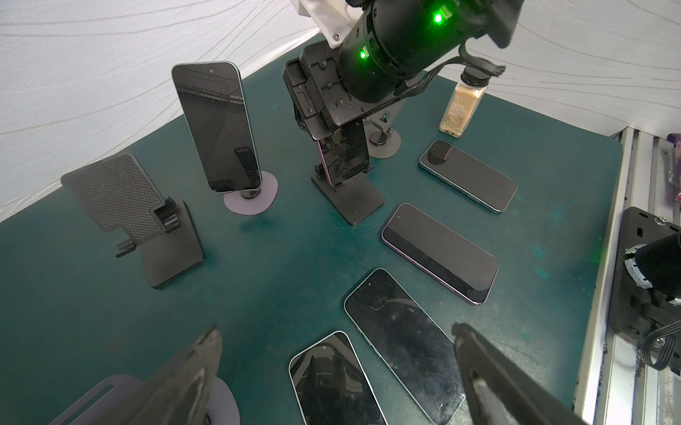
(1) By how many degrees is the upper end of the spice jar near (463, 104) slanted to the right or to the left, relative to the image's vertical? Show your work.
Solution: Ends: upper (480, 70); lower (448, 134)
Result: right by 26 deg
